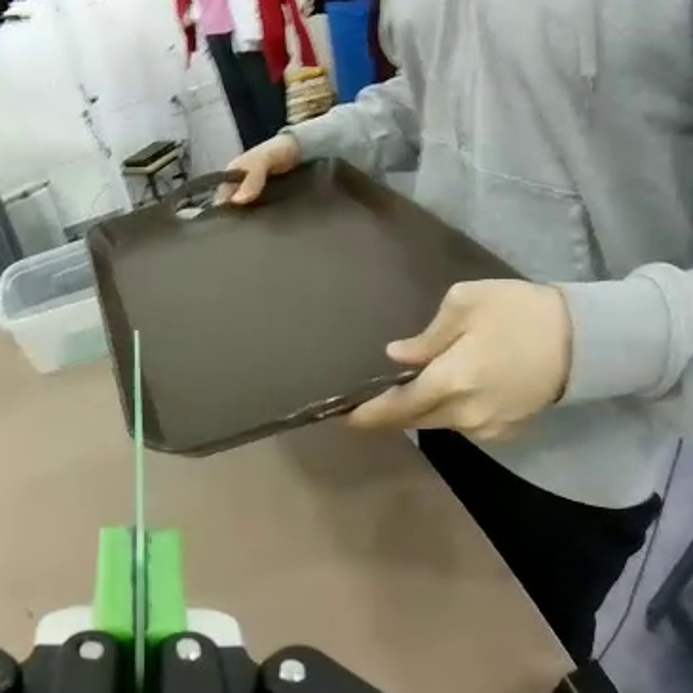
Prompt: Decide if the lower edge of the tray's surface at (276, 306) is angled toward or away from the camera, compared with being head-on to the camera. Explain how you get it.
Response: Normal (right, down, forward): x=-0.08, y=-0.81, z=-0.58
Result: toward the camera

